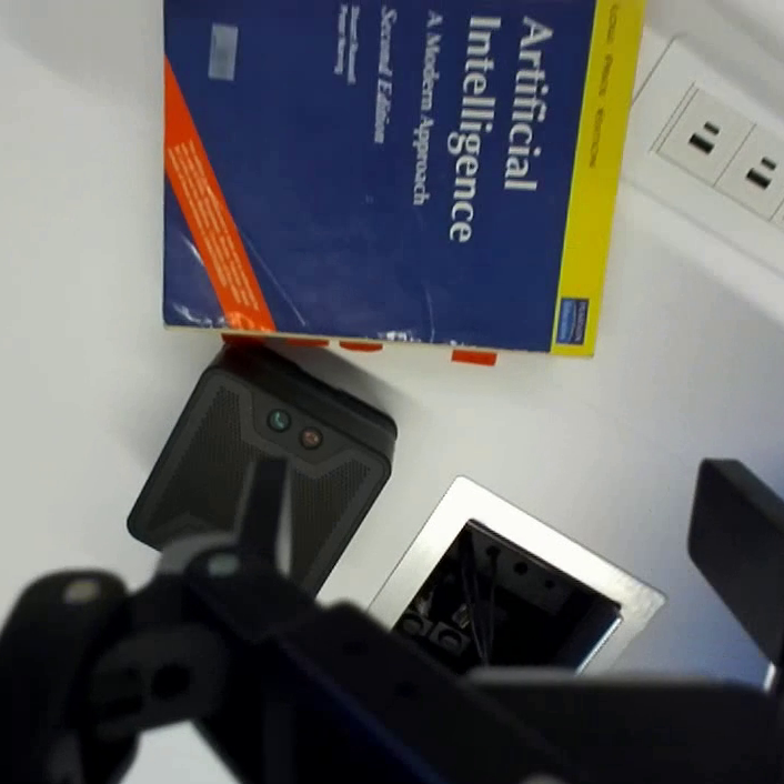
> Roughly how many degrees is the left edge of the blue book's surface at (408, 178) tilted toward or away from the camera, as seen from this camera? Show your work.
Normal (right, down, forward): x=-0.01, y=0.23, z=-0.97
Result: 0 deg.
